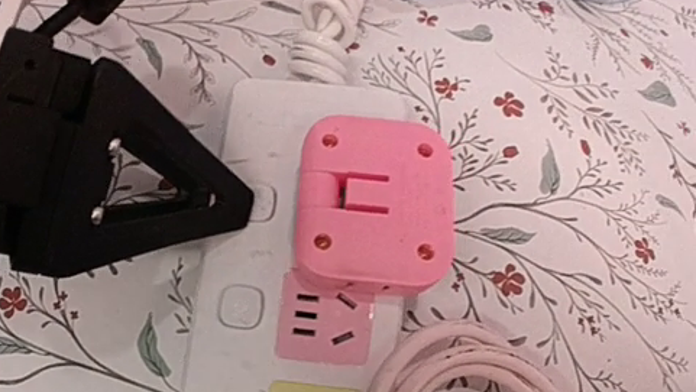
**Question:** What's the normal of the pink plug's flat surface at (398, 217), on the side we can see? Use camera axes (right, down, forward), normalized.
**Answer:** (0.08, -0.41, -0.91)

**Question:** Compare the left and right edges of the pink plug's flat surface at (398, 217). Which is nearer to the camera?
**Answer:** the left edge

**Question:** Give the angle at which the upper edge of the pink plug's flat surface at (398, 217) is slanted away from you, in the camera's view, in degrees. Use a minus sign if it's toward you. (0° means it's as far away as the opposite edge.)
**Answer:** 22

